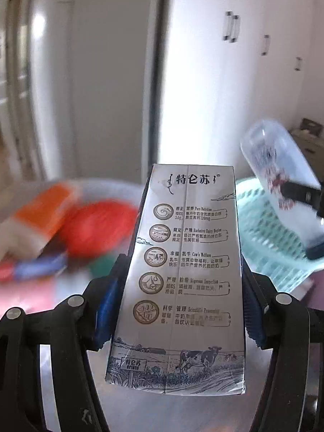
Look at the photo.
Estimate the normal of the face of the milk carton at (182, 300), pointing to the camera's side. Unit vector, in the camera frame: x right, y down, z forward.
[-0.10, -0.61, -0.79]
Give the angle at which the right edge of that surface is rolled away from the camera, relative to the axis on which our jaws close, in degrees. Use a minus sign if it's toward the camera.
-3
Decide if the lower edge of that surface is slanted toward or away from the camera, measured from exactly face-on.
Toward
